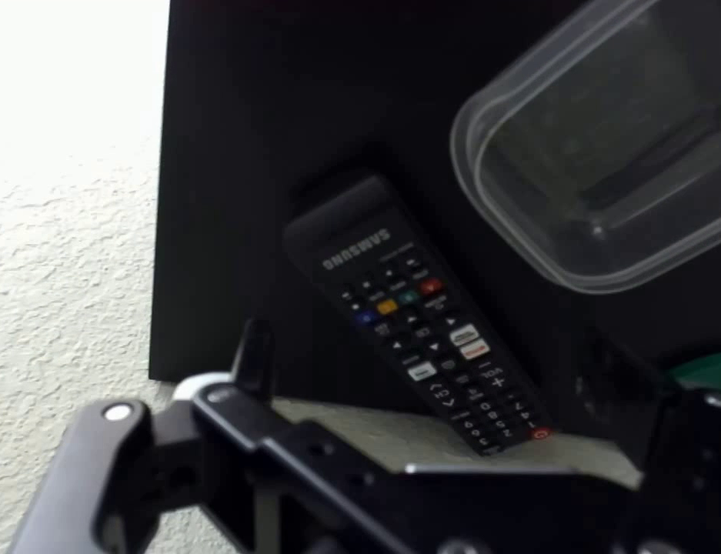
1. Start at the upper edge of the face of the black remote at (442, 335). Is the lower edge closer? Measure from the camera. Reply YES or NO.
NO
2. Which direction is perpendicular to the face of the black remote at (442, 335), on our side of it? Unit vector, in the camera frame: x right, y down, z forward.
(0.09, 0.64, -0.77)
